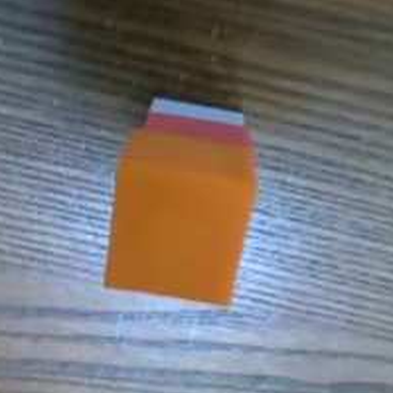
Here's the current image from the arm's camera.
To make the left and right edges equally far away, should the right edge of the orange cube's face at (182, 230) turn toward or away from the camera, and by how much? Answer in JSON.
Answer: {"turn": "away", "degrees": 5}
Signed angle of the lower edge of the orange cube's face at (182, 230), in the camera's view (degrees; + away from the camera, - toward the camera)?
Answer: 18
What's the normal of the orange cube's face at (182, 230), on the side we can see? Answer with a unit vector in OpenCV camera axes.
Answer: (-0.06, 0.25, -0.97)
